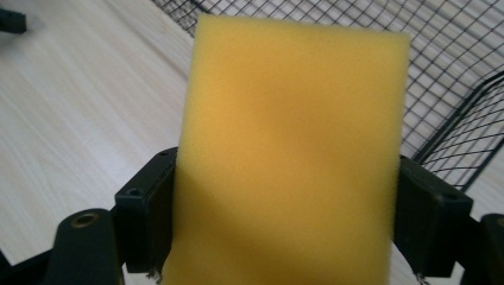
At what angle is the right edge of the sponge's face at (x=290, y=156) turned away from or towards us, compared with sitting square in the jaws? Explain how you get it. Normal (right, down, forward): (-0.03, 0.01, -1.00)
Line between the fingertips: (1.00, 0.01, 0.01)
Result: towards by 2 deg
